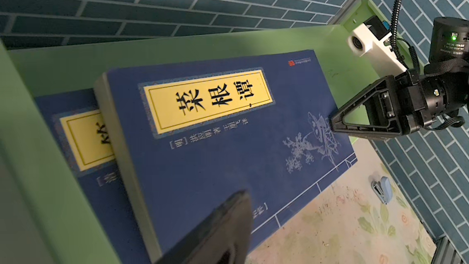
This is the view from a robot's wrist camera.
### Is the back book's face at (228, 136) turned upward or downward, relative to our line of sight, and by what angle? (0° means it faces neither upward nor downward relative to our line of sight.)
Up by 18 degrees

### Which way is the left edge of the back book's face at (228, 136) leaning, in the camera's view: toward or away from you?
Toward

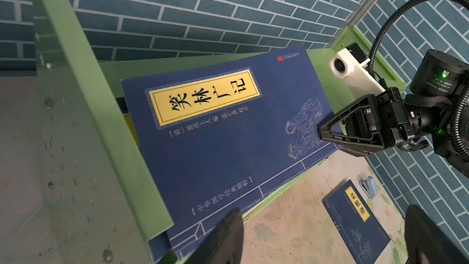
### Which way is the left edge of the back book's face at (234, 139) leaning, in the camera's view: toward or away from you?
Toward

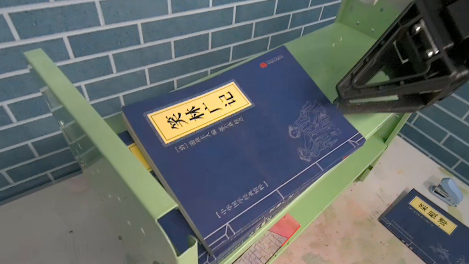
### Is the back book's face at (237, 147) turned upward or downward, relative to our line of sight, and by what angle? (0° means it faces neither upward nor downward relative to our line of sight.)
Up by 38 degrees

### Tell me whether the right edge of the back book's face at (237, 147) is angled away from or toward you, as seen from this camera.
Away

